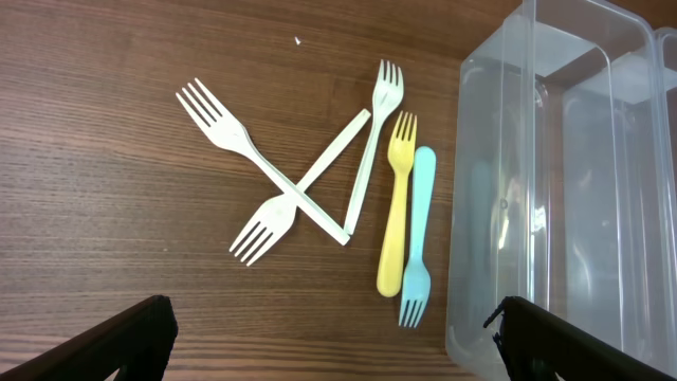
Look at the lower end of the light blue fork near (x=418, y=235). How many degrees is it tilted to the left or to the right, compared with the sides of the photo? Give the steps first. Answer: Ends: lower (x=411, y=328); upper (x=425, y=147)
Result: Left by 4°.
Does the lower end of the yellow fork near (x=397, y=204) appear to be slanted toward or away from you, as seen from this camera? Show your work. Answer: Ends: lower (x=388, y=296); upper (x=406, y=112)
Axis, upper to lower (right, down, forward): [-0.14, 0.96, -0.24]
Result: Toward.
